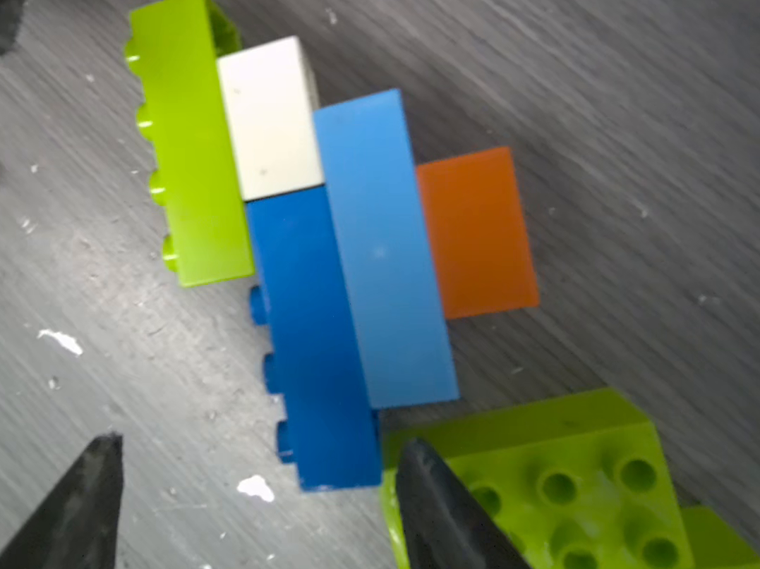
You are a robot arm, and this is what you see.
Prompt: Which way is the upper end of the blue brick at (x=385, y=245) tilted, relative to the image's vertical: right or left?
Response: Left.

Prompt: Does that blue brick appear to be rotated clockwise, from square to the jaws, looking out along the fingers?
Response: No.

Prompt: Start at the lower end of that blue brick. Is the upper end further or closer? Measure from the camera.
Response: Closer.

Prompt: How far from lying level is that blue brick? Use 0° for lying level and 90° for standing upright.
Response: 1°.

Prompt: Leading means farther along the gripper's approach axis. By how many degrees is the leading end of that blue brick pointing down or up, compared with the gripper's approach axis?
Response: 63° up.

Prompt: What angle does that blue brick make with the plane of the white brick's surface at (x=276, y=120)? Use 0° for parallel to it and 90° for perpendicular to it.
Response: 1°.

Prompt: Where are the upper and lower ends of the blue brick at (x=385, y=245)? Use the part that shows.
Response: (x=352, y=100) and (x=421, y=404)

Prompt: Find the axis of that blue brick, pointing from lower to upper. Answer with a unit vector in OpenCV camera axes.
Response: (-0.21, -0.95, -0.21)

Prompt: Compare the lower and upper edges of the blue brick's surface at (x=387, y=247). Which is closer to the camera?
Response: Upper.

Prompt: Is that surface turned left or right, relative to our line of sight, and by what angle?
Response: 1° right.

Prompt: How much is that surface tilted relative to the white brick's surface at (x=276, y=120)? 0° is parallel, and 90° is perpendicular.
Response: 1°.

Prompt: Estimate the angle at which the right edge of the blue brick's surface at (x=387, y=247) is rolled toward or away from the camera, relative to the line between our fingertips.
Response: 11° toward.

